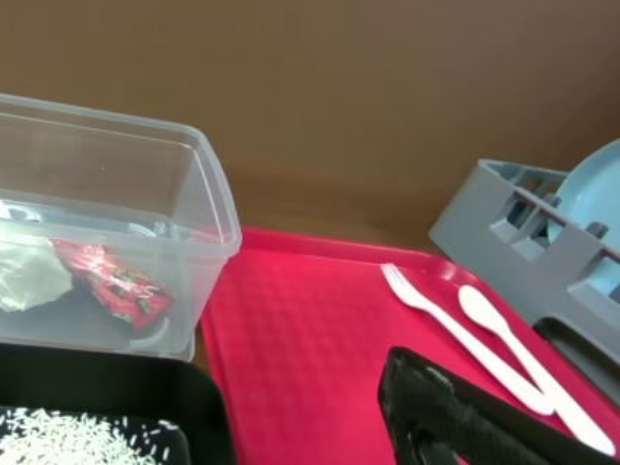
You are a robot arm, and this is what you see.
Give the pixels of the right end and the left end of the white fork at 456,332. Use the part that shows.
552,412 and 379,267
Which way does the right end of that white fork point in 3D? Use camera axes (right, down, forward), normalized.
x=0.56, y=0.53, z=-0.64
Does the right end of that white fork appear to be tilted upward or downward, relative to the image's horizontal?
Down
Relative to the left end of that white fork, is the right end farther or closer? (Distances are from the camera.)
Closer
